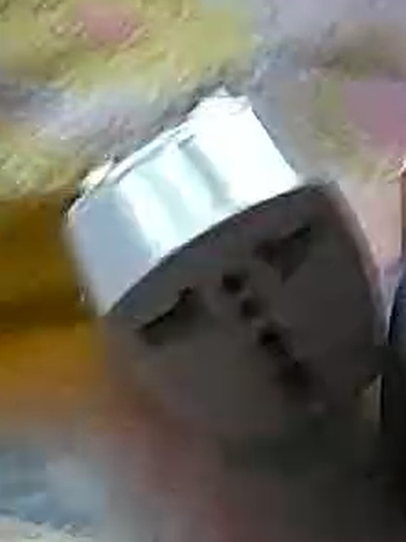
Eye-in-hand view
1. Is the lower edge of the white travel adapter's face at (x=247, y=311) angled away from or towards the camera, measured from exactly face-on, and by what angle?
Away by 32°.
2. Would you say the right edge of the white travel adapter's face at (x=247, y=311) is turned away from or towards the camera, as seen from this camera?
Away.
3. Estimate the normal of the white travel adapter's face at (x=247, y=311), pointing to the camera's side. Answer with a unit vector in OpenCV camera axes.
x=0.25, y=0.49, z=-0.84
